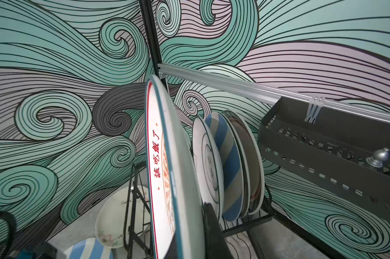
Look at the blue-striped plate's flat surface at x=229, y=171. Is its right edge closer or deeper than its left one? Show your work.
Normal (right, down, forward): [-0.94, 0.02, -0.34]
Result: closer
